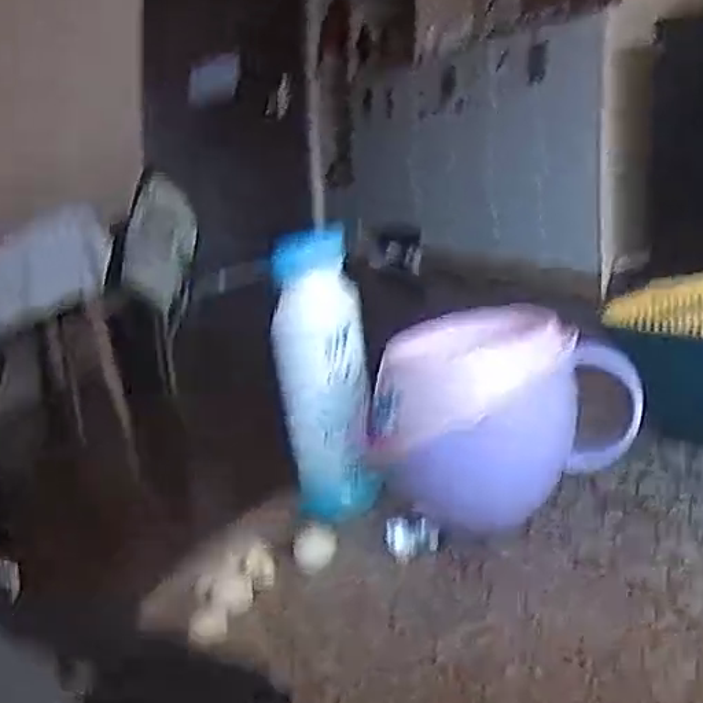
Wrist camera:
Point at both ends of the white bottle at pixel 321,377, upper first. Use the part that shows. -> 312,230 and 340,524
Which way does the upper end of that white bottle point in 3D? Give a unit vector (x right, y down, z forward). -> (-0.15, -0.99, -0.06)
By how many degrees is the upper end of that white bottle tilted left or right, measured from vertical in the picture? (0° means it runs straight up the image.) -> left by 5 degrees
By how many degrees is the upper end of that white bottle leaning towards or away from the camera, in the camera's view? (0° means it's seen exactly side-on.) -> towards the camera by 5 degrees
